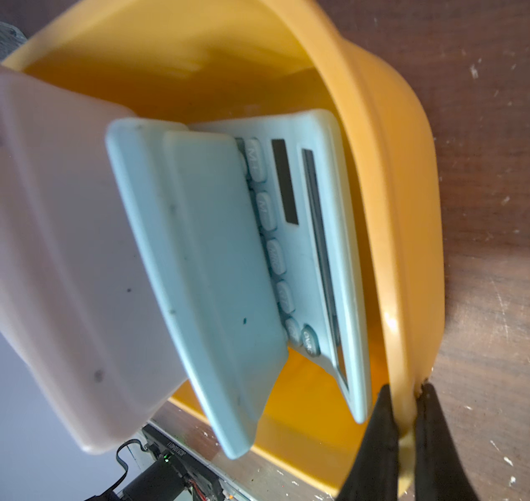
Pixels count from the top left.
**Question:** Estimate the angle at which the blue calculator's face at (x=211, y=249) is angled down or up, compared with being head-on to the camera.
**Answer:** 4 degrees up

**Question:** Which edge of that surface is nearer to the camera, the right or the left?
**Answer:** the left edge

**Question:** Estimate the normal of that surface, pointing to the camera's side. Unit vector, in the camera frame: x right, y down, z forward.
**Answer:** (0.86, -0.04, -0.51)

